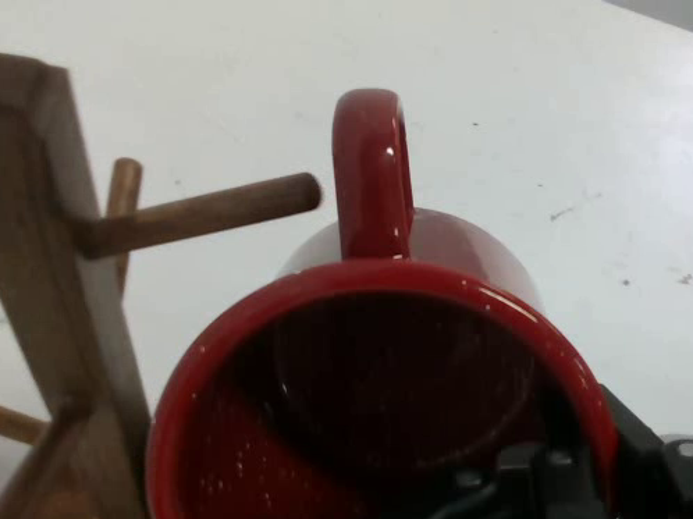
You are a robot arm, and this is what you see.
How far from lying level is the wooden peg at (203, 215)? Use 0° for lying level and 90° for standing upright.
24°
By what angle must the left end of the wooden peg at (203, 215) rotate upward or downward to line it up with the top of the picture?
turn it 13° upward
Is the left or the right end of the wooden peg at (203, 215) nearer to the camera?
the right end
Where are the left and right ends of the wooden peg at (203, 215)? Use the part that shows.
(78, 244) and (319, 188)
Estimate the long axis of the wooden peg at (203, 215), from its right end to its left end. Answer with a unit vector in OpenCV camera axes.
(-0.96, 0.23, 0.19)
